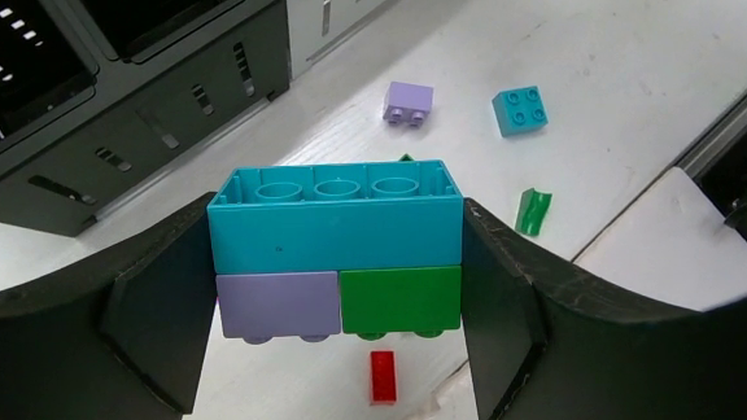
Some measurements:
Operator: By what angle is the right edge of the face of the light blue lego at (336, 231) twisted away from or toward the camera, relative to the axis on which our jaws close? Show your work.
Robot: Normal (right, down, forward): [0.04, 0.40, -0.92]
Line between the fingertips: [1.00, 0.00, 0.02]
Result: away from the camera by 1 deg
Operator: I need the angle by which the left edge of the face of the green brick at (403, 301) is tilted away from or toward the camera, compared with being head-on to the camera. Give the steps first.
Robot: Normal (right, down, forward): [0.03, 0.44, -0.90]
Result: toward the camera by 6 deg
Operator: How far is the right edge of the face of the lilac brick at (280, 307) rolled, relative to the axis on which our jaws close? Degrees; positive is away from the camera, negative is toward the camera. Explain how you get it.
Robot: Normal (right, down, forward): [0.05, 0.46, -0.89]
Line between the fingertips: [1.00, 0.00, 0.02]
Result: 2
